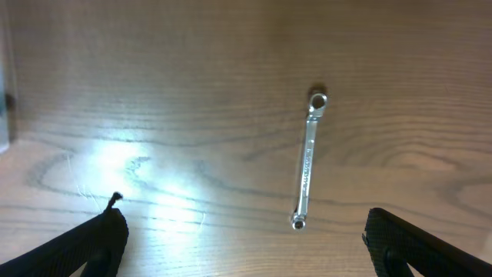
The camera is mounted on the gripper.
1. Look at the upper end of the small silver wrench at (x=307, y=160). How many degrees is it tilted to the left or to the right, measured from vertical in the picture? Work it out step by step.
Ends: upper (x=315, y=92); lower (x=299, y=230)
Result: To the right by 7 degrees
